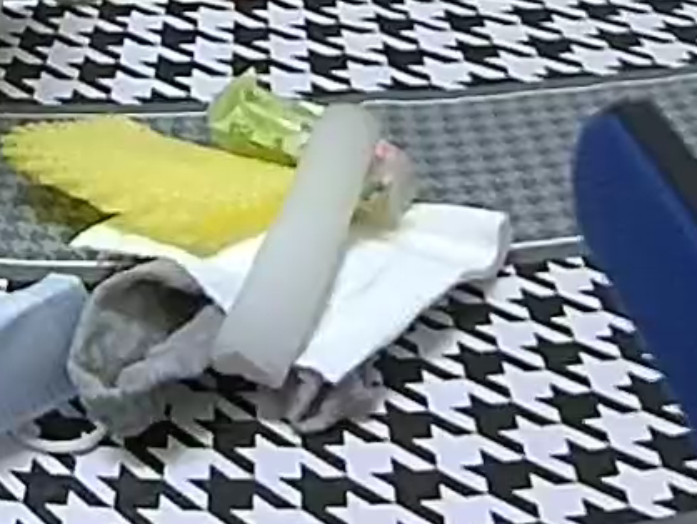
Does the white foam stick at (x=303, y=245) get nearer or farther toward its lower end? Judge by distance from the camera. Nearer
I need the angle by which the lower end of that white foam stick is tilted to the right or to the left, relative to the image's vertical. 22° to the left
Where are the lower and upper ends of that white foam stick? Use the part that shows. (x=246, y=381) and (x=355, y=106)
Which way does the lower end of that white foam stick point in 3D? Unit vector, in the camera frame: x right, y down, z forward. [-0.25, 0.77, -0.59]
